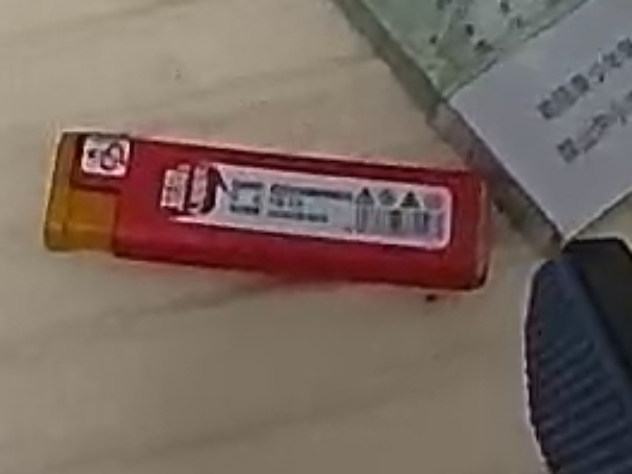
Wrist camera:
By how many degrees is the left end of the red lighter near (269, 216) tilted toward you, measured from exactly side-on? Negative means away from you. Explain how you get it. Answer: Ends: left (46, 184); right (491, 242)
Axis, right to left (right, down, forward): (-0.99, -0.13, -0.03)
Result: 0
